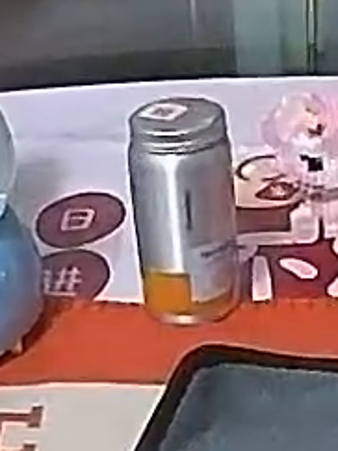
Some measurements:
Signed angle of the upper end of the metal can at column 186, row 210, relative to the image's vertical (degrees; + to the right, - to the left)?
-6
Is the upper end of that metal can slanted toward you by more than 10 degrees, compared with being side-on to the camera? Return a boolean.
True
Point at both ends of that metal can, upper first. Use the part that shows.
column 173, row 97 and column 199, row 323
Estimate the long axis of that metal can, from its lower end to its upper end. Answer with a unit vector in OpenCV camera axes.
[-0.12, -0.91, -0.39]
